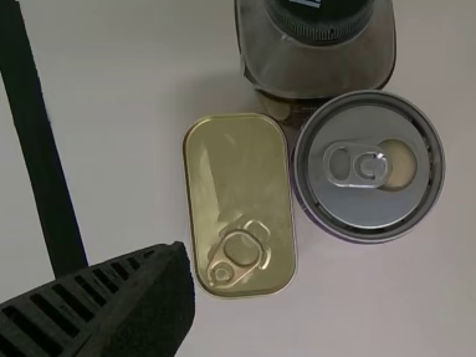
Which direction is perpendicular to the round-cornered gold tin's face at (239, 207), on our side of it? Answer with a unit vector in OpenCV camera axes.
x=-0.16, y=-0.02, z=-0.99
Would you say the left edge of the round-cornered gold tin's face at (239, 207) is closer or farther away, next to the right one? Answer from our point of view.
Farther away.
